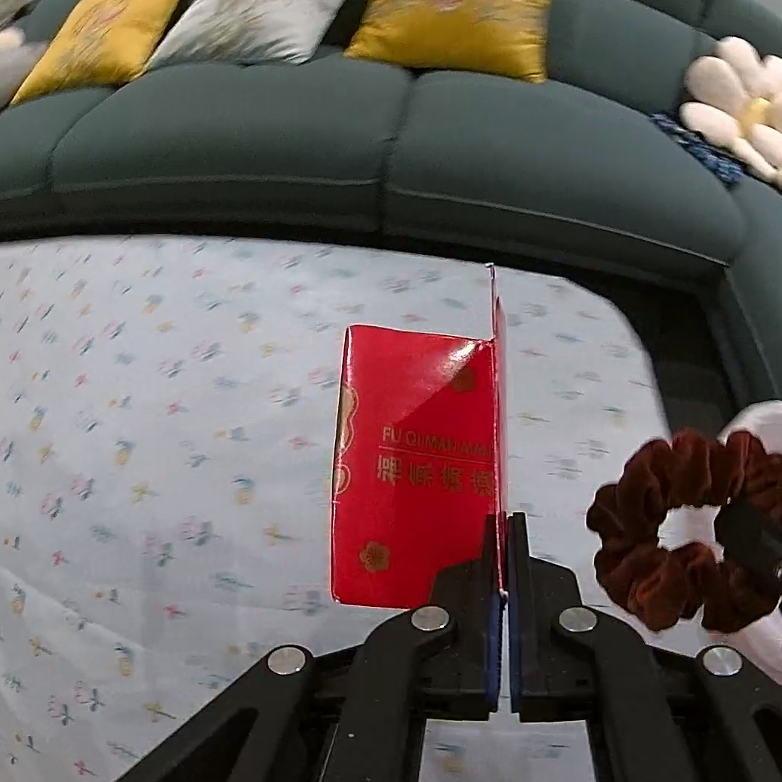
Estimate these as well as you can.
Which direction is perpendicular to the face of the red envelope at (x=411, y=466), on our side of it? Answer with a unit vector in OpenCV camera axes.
x=0.02, y=-0.30, z=-0.95
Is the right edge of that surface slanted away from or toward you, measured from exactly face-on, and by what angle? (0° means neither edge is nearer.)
4 degrees away
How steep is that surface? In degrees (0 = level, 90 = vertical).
17 degrees
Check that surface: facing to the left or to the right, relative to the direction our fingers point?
right
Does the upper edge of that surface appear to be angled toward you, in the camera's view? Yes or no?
no
